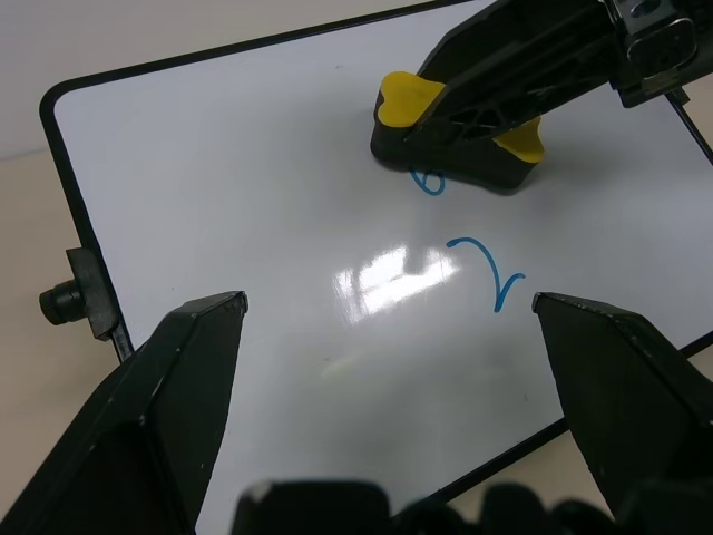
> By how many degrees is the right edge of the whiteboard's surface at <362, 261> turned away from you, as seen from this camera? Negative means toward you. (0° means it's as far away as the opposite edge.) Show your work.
Normal (right, down, forward): x=0.13, y=-0.30, z=-0.94
Result: 9
